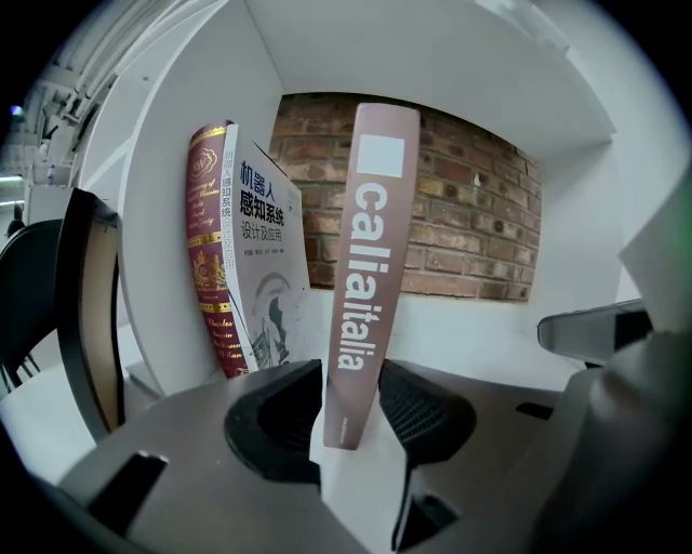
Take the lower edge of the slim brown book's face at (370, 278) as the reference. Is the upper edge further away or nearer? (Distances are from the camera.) nearer
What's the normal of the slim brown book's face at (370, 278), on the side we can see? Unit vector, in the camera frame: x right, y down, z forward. x=-0.09, y=0.17, z=-0.98
